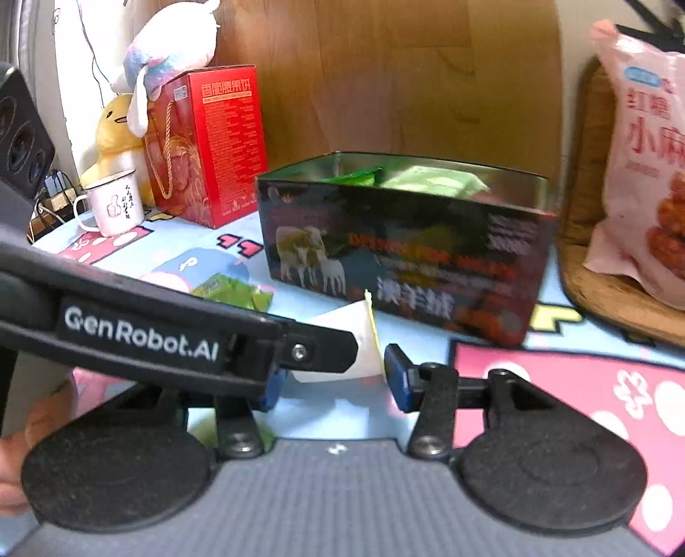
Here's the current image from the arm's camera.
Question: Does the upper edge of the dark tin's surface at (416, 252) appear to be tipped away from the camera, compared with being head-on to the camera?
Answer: No.

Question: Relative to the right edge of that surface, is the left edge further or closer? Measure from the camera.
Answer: Further.

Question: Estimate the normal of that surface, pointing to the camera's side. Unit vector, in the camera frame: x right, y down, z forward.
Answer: x=-0.52, y=0.45, z=-0.73

